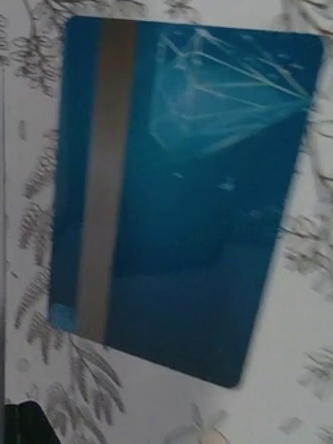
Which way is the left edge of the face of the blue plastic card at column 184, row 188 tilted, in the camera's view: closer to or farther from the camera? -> Farther from the camera
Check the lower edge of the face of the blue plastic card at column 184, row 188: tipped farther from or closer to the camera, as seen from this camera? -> Farther from the camera
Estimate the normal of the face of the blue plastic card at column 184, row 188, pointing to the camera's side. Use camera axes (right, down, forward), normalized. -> (-0.29, 0.37, -0.88)
